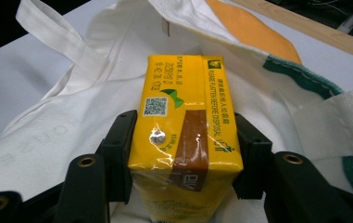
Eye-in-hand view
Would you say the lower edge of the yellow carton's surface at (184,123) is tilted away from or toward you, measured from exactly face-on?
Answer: toward
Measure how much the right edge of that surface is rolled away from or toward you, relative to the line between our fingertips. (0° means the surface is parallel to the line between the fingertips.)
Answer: 4° toward
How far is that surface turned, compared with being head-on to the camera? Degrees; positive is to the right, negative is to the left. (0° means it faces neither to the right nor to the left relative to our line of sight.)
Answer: 2
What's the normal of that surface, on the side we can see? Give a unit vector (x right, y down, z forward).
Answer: x=0.00, y=-0.63, z=-0.78
